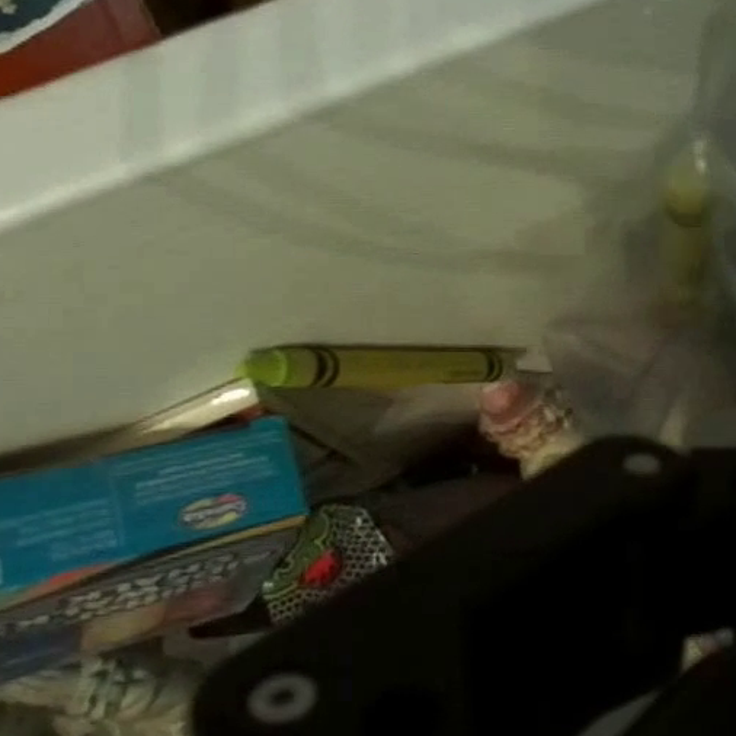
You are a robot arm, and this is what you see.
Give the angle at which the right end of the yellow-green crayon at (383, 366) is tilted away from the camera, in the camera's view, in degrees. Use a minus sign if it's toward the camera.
46

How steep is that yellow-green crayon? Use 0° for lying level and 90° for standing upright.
0 degrees.

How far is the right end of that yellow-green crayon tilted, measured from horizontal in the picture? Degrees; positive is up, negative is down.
0

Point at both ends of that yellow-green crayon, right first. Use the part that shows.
(517, 365) and (242, 367)

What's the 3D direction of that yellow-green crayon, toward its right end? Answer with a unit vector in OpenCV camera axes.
(0.72, 0.00, 0.70)

